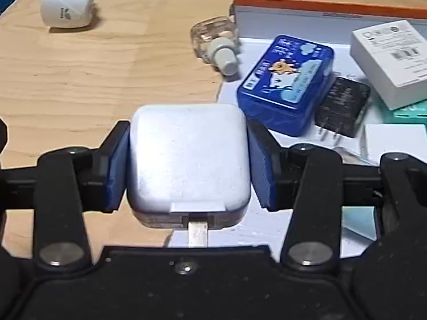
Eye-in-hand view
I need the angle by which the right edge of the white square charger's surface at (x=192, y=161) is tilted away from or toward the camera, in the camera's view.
0 degrees
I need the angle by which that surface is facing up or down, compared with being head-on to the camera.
up by 26 degrees
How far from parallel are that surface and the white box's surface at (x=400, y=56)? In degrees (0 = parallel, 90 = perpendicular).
13 degrees
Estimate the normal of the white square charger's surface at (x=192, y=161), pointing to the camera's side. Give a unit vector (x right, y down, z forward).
[0.04, -0.44, -0.90]
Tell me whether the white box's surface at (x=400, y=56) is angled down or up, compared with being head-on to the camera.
up
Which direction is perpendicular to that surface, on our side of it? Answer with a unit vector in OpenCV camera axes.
[-0.08, -0.61, -0.79]
